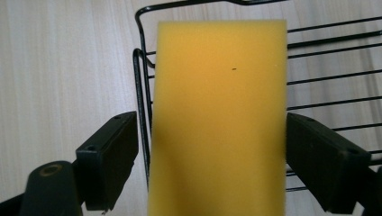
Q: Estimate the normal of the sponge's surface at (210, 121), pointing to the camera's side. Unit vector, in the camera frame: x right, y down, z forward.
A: [-0.05, -0.08, -1.00]
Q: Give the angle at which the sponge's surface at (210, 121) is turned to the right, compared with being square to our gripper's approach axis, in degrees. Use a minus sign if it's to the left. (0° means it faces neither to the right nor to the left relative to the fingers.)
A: -4
